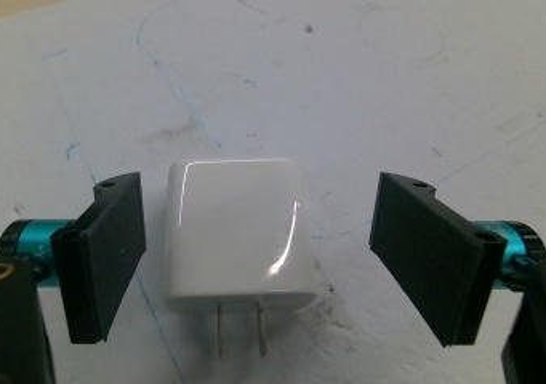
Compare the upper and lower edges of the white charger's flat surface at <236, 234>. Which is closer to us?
lower
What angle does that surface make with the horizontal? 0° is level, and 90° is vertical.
1 degree
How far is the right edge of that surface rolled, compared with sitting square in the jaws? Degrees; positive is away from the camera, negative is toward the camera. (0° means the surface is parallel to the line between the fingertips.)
1
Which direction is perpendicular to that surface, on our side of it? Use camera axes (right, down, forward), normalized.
(0.13, -0.51, -0.85)
